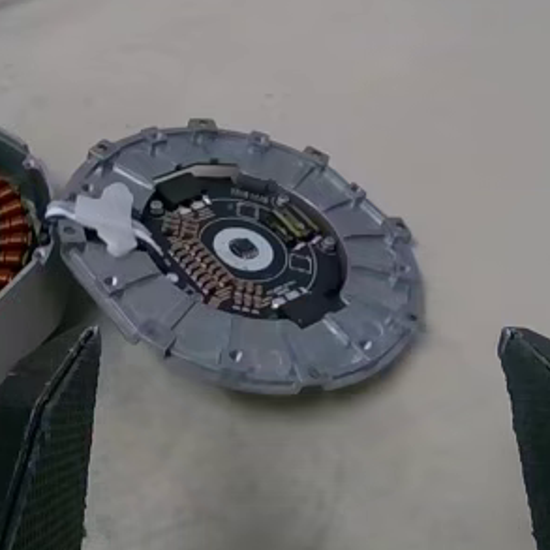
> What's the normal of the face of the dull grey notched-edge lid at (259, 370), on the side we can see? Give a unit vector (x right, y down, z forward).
(0.29, -0.69, -0.67)
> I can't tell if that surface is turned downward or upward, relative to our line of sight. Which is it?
up
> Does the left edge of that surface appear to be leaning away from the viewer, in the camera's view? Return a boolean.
false
